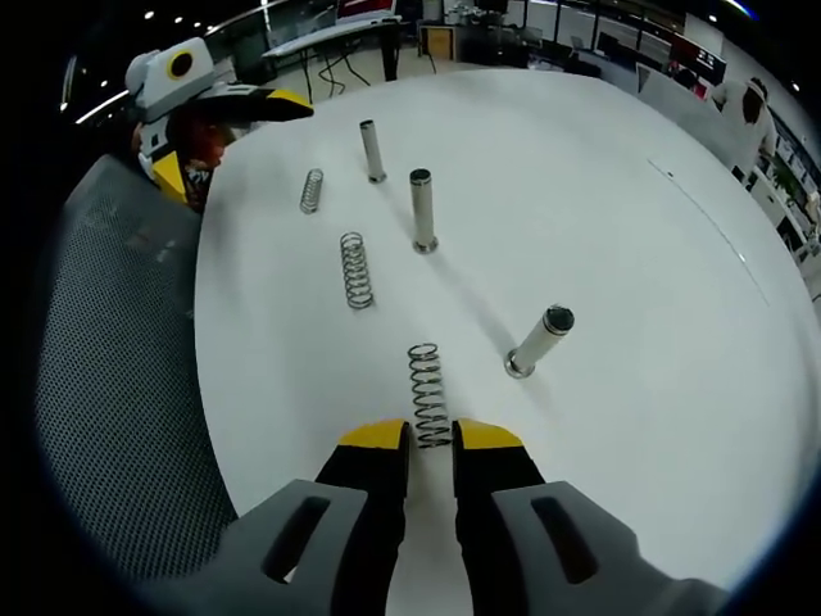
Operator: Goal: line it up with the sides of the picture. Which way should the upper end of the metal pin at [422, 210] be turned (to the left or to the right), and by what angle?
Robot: Turn it to the right by 4°
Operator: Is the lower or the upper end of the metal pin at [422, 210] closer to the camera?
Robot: The upper end
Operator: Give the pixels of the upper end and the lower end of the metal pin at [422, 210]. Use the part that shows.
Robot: [420, 168] and [425, 253]
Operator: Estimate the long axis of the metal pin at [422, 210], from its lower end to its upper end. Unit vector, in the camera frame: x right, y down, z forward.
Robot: [-0.09, -0.47, -0.88]
